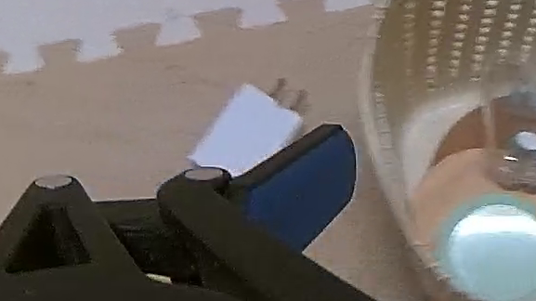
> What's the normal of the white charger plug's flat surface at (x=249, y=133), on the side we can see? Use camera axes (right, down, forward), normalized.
(-0.13, -0.39, -0.91)
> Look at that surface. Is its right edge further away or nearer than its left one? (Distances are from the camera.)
nearer
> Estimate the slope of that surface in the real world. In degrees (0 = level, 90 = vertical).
0°
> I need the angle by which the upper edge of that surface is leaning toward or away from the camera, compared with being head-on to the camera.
24° away
